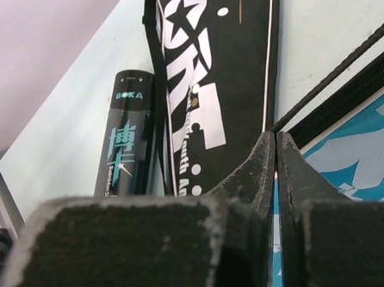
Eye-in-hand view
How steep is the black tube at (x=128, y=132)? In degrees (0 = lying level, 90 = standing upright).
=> 1 deg
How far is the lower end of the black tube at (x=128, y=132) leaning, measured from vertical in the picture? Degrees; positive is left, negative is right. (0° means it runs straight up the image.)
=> 7
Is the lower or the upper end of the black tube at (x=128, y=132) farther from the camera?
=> upper
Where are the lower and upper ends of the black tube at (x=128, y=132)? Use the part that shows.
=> (x=121, y=196) and (x=136, y=70)
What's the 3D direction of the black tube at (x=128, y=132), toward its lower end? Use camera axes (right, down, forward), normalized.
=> (-0.02, 0.95, -0.32)
